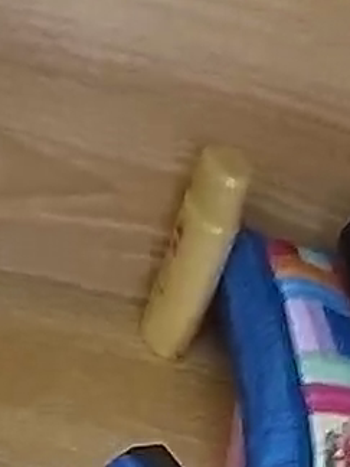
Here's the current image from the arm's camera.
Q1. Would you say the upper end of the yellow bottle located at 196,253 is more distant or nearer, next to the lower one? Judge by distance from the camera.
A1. nearer

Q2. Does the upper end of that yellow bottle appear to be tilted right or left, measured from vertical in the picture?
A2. right

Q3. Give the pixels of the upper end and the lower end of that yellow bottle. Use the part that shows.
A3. 231,148 and 156,355

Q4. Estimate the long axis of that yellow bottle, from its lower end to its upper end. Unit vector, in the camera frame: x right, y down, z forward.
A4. (0.30, -0.85, -0.43)

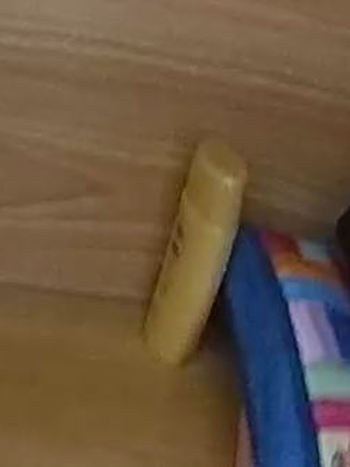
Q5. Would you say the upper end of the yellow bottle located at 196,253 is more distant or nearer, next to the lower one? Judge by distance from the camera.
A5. nearer

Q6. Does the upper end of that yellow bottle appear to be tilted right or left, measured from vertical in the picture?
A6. right

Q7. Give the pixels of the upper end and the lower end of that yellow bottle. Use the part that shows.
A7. 226,144 and 159,360

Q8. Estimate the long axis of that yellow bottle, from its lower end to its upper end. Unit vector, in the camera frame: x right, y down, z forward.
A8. (0.26, -0.83, -0.49)

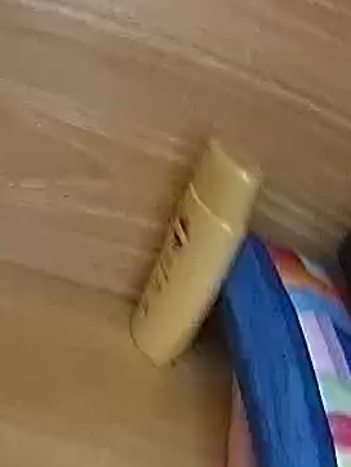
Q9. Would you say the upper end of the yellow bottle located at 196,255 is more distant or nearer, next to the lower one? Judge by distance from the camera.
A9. nearer

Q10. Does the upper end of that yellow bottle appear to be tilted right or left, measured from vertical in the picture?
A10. right

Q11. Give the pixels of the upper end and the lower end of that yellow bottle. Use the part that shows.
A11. 237,150 and 149,357

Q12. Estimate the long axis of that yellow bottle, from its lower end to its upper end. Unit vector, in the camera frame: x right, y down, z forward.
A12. (0.38, -0.83, -0.40)

